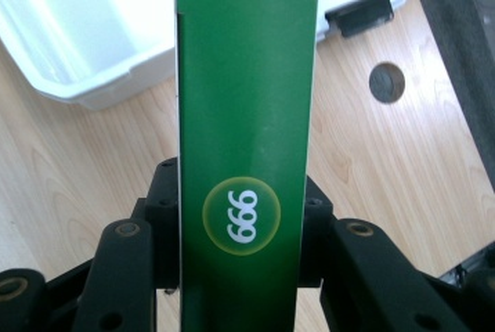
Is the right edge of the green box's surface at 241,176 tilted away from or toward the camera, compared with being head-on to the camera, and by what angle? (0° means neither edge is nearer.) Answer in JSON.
{"direction": "away", "degrees": 6}
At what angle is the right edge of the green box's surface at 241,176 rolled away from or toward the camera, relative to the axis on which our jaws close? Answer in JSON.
{"direction": "toward", "degrees": 2}
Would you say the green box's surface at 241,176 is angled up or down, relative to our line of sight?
Down
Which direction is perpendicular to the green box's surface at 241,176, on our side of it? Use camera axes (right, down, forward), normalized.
(0.12, 0.19, -0.97)
